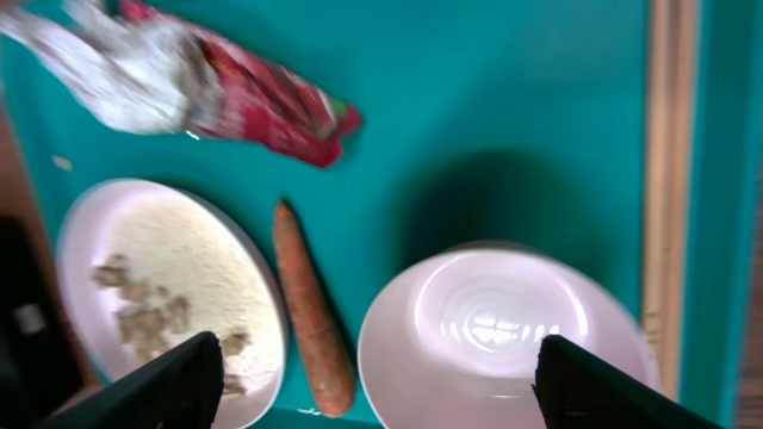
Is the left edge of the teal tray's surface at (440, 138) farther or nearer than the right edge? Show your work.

Normal (right, down, forward): (-0.30, 0.24, -0.92)
Result: farther

